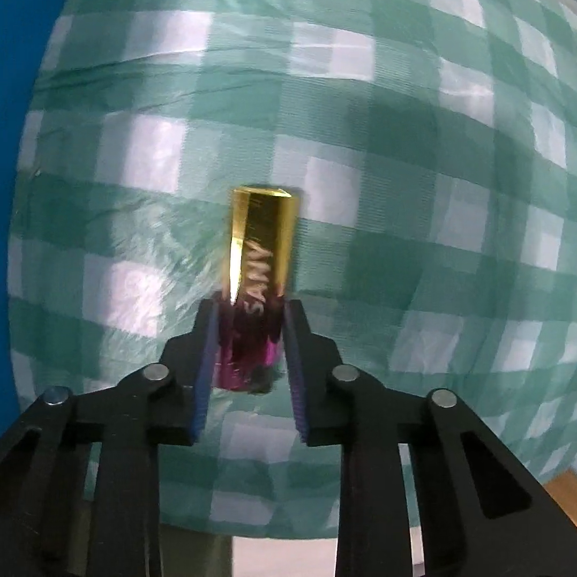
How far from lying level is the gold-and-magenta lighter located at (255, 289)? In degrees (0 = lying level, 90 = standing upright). 2 degrees
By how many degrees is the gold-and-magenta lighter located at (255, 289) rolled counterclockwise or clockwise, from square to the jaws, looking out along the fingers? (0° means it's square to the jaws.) 5 degrees clockwise
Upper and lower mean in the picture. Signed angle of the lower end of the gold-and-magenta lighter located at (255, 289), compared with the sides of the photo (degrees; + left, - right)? 5
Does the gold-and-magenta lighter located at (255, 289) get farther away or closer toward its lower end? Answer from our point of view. Farther away
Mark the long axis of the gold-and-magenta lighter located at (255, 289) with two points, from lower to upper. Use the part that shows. (246, 392) and (264, 187)
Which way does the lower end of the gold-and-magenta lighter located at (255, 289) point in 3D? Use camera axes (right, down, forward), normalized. [-0.10, 0.98, 0.20]
